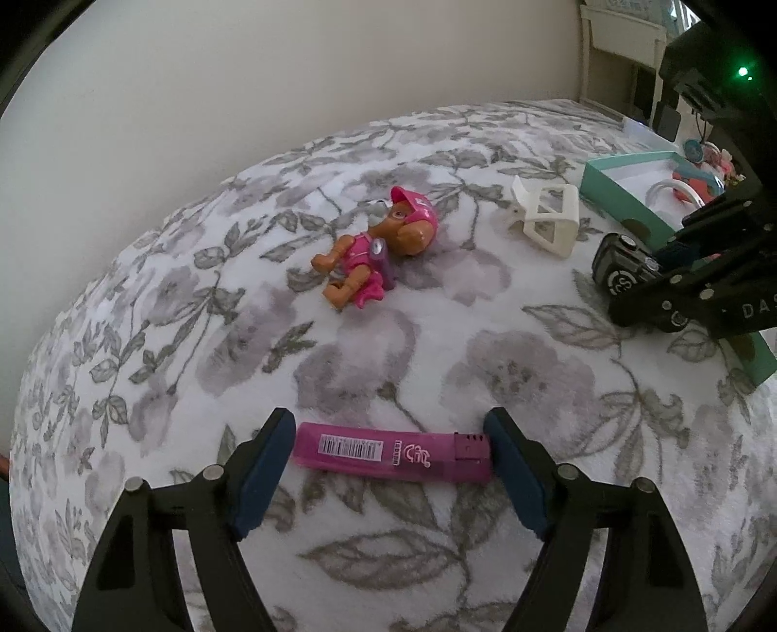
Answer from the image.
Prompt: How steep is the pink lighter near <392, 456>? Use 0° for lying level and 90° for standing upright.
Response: 1 degree.

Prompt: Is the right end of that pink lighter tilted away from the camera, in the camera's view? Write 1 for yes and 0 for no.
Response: 0

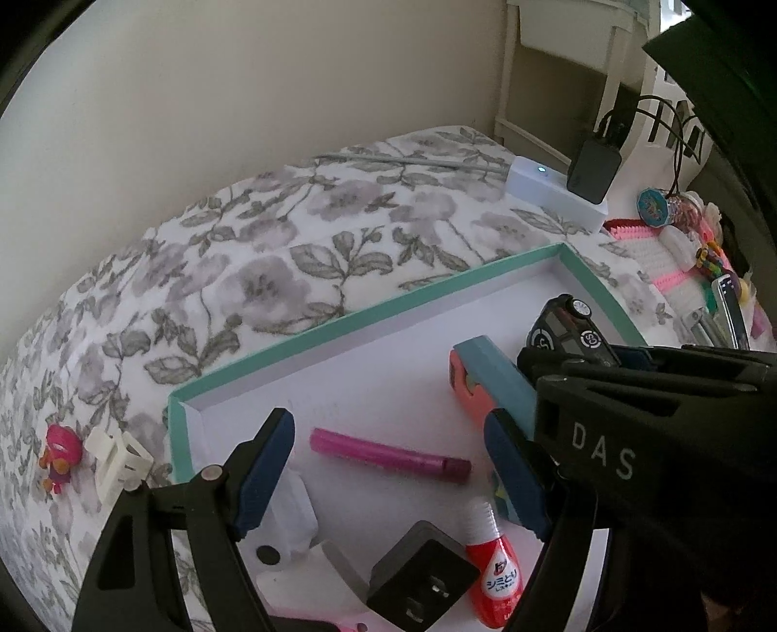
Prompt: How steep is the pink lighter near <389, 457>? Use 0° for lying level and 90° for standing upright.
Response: 1 degree.

